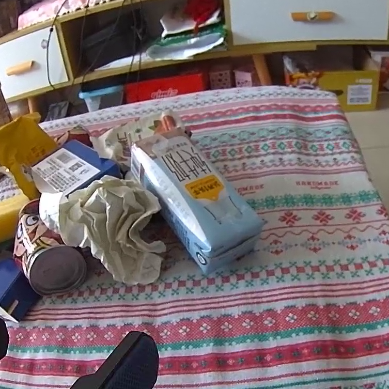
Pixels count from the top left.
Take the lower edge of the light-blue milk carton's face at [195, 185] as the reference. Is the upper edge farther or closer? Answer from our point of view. Farther
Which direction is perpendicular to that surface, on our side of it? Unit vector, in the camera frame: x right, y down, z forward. [0.07, -0.69, -0.72]
